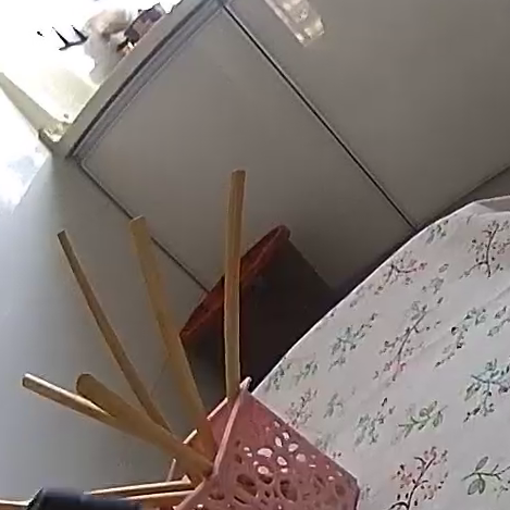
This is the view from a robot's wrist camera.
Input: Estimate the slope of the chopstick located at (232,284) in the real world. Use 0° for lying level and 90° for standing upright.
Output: 43°
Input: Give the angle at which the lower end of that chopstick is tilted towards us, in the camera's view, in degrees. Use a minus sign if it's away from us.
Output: 3
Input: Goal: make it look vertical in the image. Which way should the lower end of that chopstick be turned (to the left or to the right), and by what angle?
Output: turn it to the right by 1°
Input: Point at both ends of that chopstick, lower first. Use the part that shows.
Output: (233,399) and (239,169)
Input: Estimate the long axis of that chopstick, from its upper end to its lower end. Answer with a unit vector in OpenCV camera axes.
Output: (0.02, 1.00, -0.08)
